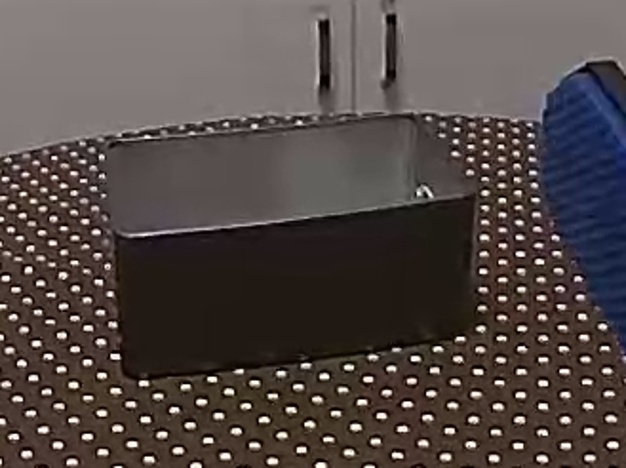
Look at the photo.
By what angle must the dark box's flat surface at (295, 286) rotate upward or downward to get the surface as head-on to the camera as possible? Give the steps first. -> Normal (right, down, forward): x=0.22, y=0.44, z=-0.87
Result: turn it up by 29 degrees
